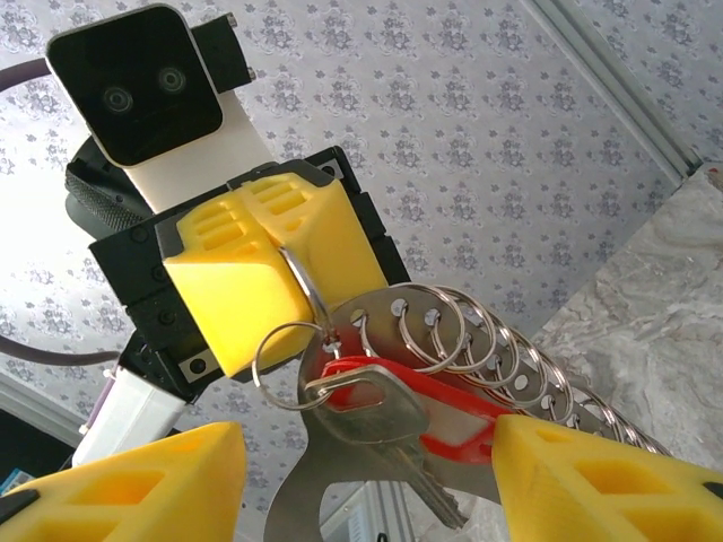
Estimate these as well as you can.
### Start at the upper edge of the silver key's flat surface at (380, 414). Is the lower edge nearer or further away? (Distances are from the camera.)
Further away.

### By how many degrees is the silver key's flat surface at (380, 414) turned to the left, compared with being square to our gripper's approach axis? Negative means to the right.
9

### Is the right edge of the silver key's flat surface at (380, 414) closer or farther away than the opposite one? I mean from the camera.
Closer.

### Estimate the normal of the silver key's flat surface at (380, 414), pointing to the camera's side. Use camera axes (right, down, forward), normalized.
(-0.15, 0.34, -0.93)

